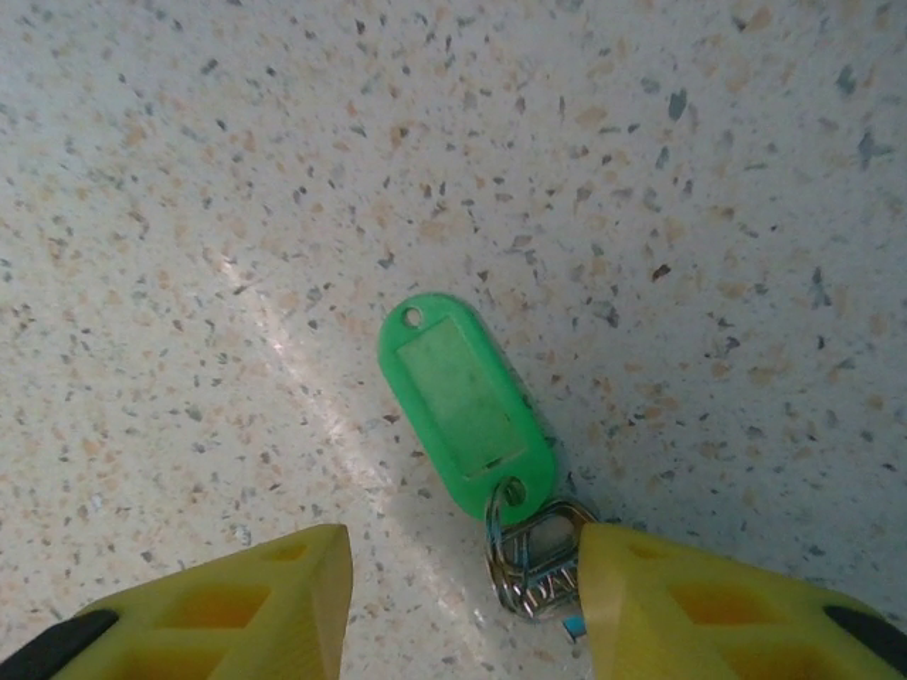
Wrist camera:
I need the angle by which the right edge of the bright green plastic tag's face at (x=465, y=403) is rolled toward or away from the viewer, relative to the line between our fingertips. toward by 15 degrees
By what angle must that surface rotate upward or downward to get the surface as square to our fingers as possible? turn it down by 23 degrees
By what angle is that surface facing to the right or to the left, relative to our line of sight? left by 14 degrees
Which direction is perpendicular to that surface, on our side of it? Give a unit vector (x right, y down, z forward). x=-0.26, y=0.04, z=-0.96
